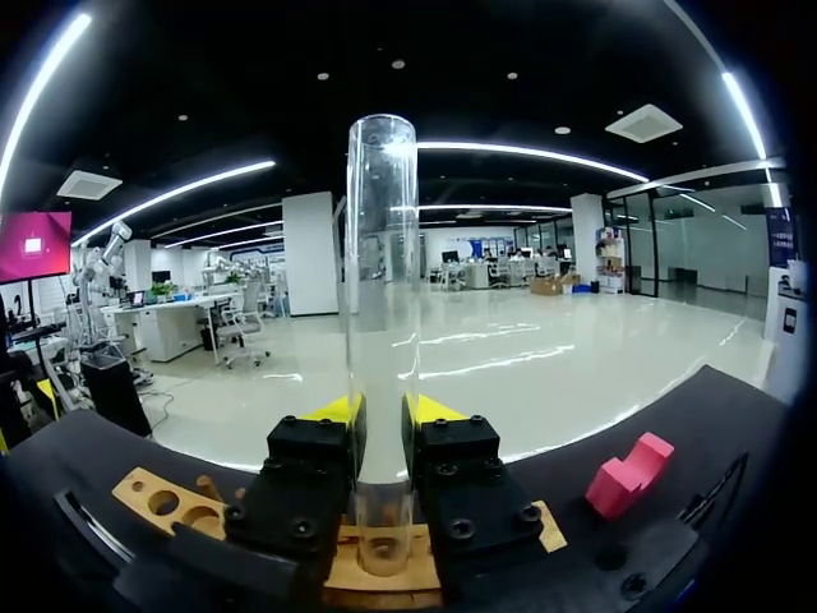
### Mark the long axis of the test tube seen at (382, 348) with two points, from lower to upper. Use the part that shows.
(388, 575) and (382, 115)

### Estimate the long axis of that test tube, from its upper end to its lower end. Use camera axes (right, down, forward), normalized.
x=0.01, y=1.00, z=-0.04

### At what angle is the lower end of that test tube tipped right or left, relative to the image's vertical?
right by 1 degree

